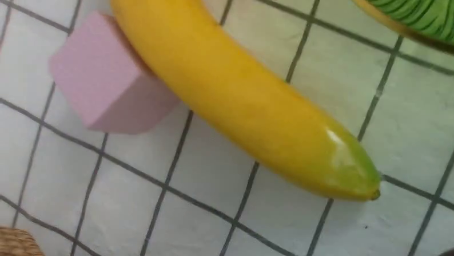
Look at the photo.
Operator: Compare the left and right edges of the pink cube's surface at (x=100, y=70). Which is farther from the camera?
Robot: Left
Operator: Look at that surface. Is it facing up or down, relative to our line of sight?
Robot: Up
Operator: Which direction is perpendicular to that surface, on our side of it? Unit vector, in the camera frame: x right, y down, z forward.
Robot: x=-0.51, y=-0.15, z=-0.85
